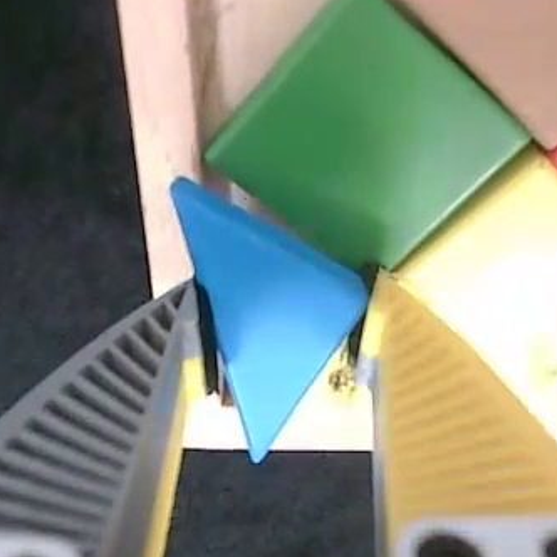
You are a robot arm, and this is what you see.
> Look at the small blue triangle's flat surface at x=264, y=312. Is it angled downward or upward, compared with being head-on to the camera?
Downward.
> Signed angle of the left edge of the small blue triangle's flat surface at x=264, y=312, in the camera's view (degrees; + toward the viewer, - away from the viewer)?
-6
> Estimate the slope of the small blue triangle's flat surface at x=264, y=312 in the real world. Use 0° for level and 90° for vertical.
3 degrees.
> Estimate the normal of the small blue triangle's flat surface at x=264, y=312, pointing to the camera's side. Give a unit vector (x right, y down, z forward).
(-0.08, 0.48, -0.88)
